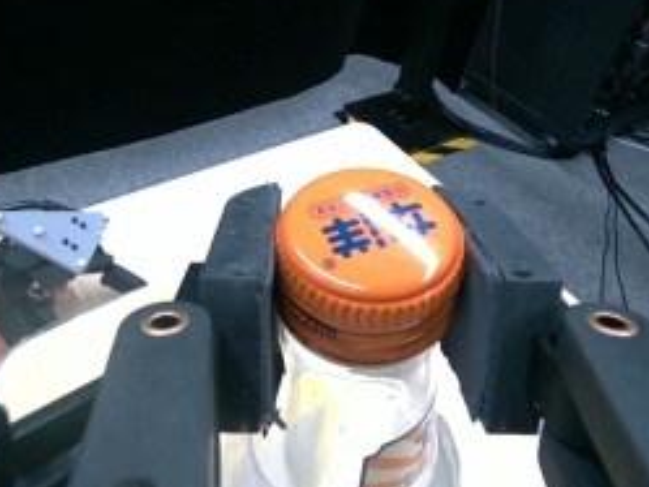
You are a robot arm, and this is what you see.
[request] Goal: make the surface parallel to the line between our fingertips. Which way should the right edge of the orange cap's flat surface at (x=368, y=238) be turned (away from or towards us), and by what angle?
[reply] 0 degrees
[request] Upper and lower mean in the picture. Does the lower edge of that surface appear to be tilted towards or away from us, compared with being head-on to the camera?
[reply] towards us
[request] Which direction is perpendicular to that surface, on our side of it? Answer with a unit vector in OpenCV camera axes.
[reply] [0.03, -0.73, -0.69]
